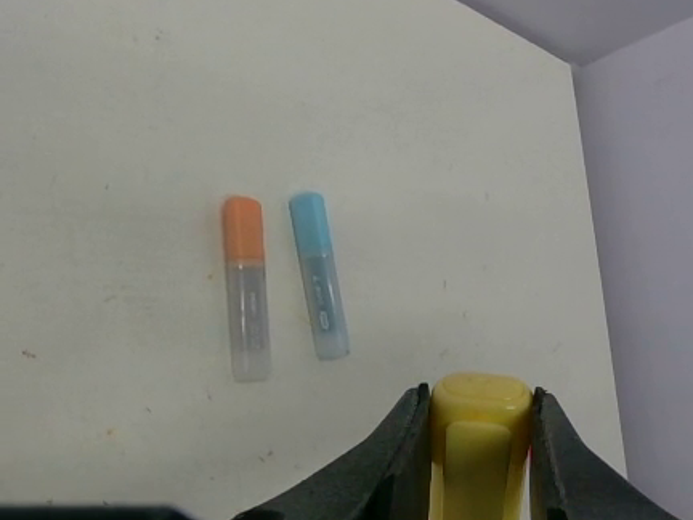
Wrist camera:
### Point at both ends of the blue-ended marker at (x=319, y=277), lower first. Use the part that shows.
(x=335, y=358) and (x=304, y=193)

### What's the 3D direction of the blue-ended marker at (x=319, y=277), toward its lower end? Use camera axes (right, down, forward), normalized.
[0.17, 0.98, -0.10]

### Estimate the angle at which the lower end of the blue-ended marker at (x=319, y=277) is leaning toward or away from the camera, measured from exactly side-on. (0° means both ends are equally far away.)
Toward the camera by 5°

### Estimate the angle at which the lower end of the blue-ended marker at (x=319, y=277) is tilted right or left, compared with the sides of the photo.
Right by 11°

